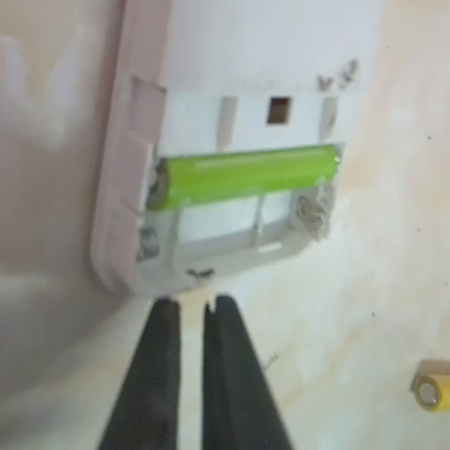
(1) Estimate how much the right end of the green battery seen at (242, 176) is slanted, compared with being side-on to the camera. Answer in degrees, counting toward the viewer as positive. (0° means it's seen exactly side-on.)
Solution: -38
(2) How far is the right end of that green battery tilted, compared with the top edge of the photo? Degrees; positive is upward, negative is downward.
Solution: 7
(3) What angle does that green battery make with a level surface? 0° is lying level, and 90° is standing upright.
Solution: 7°.
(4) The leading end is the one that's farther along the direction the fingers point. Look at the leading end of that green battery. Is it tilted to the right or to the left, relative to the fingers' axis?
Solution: Right.
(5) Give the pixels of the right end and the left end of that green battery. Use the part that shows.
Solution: (340, 164) and (146, 188)
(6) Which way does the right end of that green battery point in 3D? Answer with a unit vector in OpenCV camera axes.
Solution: [0.82, -0.14, 0.56]
